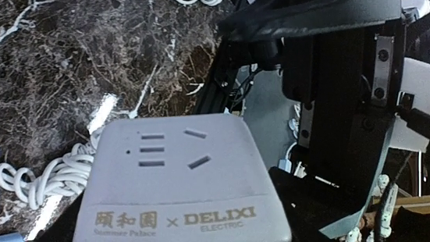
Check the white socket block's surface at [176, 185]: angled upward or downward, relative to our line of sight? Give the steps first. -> Normal (right, down, forward): x=0.06, y=-0.80, z=-0.60
Result: Up.
